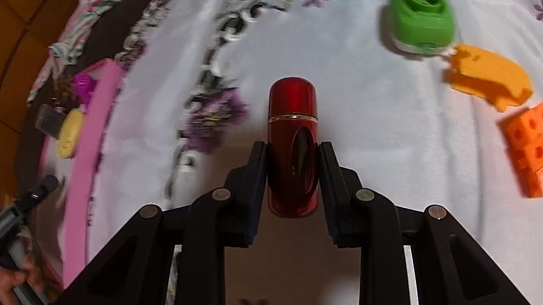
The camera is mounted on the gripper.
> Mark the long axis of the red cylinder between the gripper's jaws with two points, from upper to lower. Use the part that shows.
<292, 77> and <294, 217>
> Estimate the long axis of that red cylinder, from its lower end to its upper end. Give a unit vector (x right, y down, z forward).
x=0.00, y=-1.00, z=0.10
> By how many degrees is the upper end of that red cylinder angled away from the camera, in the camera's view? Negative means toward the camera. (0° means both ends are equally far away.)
7
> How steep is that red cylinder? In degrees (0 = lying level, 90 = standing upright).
9 degrees
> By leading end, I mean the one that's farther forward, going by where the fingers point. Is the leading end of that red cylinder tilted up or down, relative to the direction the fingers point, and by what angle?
up by 54 degrees
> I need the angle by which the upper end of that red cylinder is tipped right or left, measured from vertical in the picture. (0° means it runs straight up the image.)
left by 1 degree
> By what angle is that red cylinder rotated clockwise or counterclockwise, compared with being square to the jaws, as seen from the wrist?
counterclockwise by 1 degree
